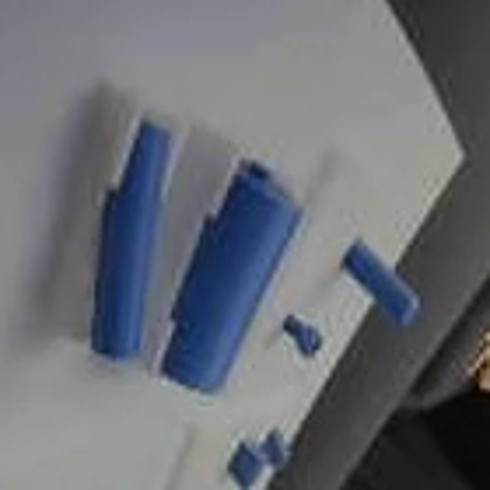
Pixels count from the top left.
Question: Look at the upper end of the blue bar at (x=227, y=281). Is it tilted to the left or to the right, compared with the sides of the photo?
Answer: Right

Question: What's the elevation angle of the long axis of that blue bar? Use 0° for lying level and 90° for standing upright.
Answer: 1°

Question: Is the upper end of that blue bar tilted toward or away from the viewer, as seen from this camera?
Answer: Toward

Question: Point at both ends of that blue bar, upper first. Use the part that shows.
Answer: (x=275, y=176) and (x=183, y=385)

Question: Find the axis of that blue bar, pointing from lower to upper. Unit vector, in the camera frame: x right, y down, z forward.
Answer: [0.46, -0.86, -0.23]

